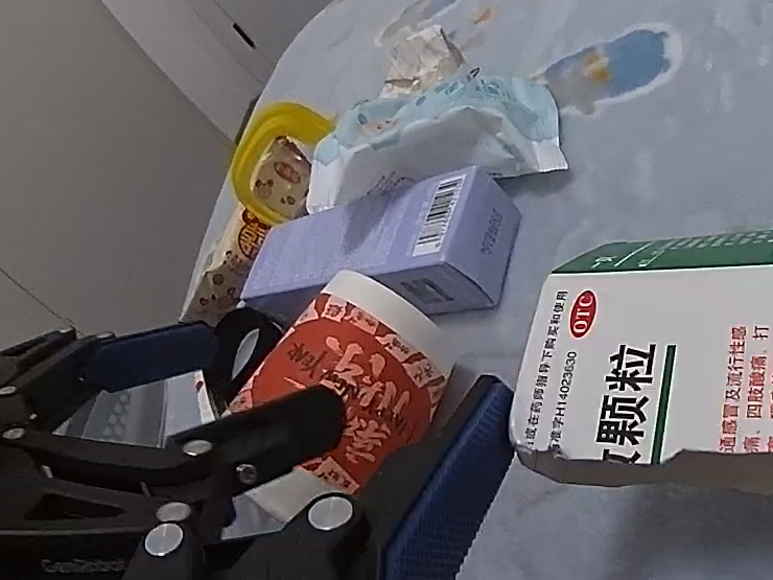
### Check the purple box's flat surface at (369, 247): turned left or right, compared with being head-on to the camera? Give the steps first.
Normal (right, down, forward): x=-0.68, y=-0.49, z=-0.54
Result: Left

